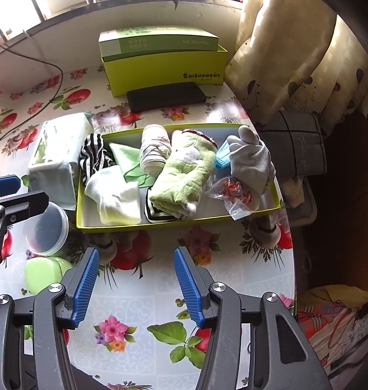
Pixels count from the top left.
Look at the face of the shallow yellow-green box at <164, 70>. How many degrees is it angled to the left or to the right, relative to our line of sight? 16° to the right
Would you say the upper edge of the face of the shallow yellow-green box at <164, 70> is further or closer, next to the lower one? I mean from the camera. closer
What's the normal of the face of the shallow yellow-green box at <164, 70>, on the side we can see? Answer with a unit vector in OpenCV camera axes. (0.24, 0.90, -0.37)
